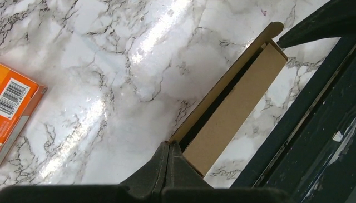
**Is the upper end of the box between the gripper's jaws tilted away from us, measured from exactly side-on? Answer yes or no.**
yes

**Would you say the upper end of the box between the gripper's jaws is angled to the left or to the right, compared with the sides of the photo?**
right

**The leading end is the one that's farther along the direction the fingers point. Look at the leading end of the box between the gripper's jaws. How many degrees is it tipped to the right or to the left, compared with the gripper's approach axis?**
40° right

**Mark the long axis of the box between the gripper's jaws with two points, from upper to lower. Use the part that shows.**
(287, 27) and (185, 163)

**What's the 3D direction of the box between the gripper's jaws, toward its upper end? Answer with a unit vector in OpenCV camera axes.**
[0.61, -0.72, 0.32]

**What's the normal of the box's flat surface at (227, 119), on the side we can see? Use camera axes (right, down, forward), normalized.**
[0.42, -0.07, -0.90]

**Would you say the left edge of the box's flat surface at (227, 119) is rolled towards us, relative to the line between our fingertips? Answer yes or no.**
yes

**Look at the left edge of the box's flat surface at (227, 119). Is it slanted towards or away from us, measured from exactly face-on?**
towards

